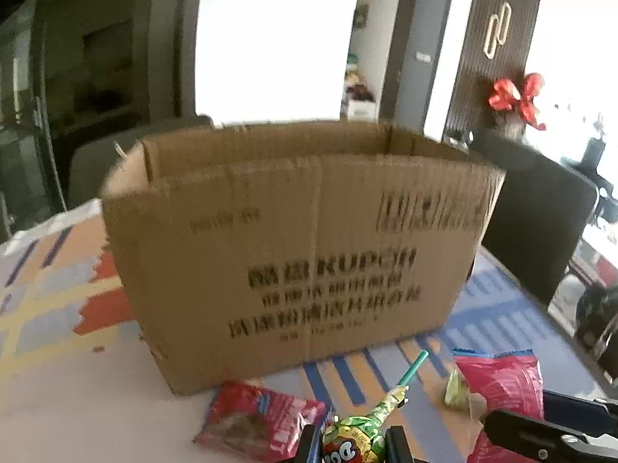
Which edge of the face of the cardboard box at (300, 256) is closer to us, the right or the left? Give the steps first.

Normal (right, down, forward): x=0.29, y=0.47, z=-0.83
Result: the left edge

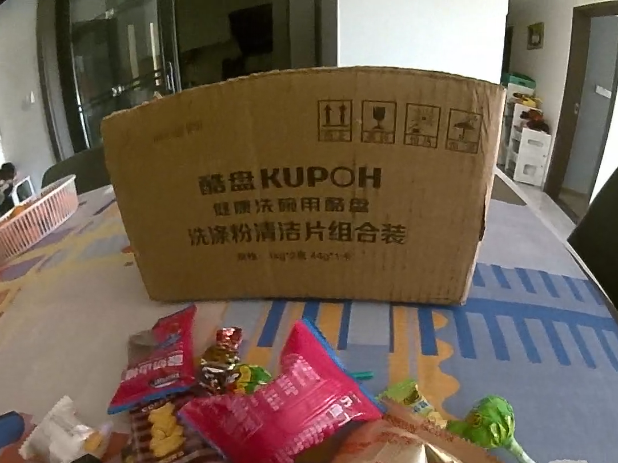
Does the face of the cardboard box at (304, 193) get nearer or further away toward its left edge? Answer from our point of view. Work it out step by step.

Normal (right, down, forward): x=-0.16, y=0.44, z=-0.88
Result: further away

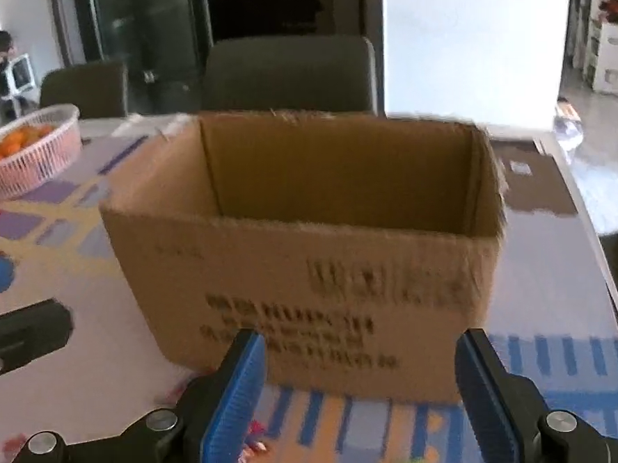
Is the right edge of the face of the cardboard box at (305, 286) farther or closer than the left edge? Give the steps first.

Normal (right, down, forward): x=-0.27, y=0.60, z=-0.75
Result: closer

